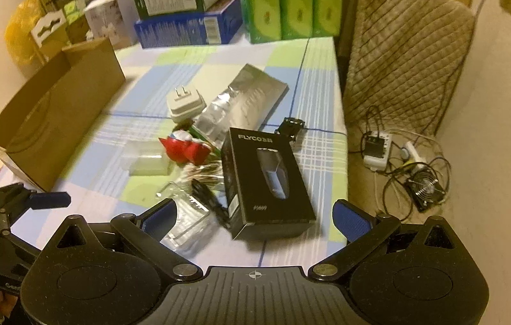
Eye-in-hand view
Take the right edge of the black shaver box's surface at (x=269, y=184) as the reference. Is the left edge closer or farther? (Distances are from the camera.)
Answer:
Closer
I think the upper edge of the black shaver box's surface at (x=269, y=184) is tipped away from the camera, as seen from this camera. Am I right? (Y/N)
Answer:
Y
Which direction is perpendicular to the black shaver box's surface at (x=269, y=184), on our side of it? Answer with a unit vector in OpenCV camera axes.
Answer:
(0.33, -0.63, -0.71)
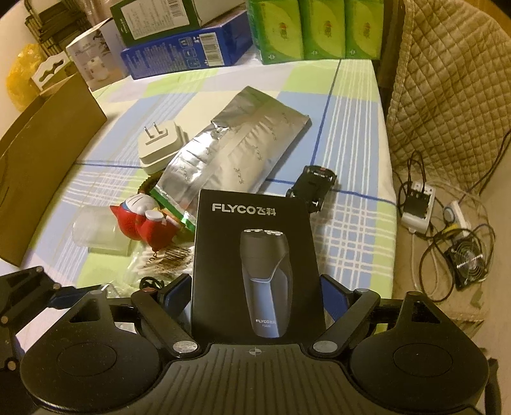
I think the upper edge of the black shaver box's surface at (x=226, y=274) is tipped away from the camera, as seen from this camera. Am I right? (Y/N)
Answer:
Y
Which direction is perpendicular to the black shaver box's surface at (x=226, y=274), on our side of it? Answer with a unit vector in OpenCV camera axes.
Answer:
(0.15, -0.59, -0.79)
